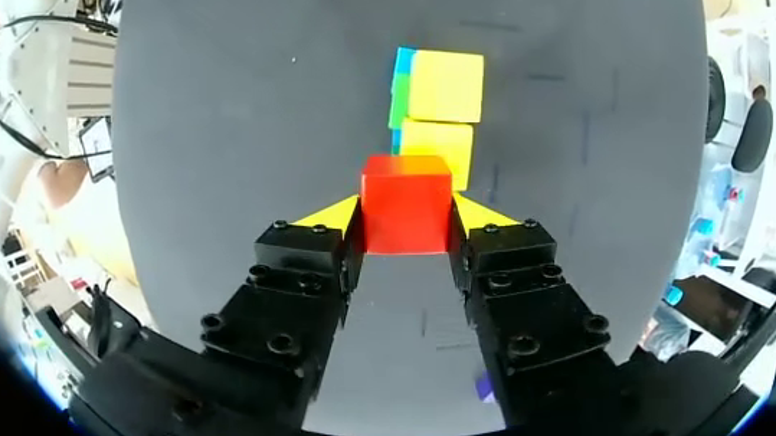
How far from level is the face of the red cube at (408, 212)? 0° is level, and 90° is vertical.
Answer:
2 deg
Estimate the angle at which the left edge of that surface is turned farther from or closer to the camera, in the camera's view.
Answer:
0 deg
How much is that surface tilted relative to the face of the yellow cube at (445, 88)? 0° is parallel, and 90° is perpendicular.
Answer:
3 deg
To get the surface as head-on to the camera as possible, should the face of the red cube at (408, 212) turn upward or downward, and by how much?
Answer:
turn it upward by 22 deg
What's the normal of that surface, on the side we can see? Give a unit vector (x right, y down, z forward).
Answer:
[-0.06, 0.40, -0.92]
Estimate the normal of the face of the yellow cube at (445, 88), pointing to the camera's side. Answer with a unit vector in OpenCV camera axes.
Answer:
[-0.02, 0.41, -0.91]
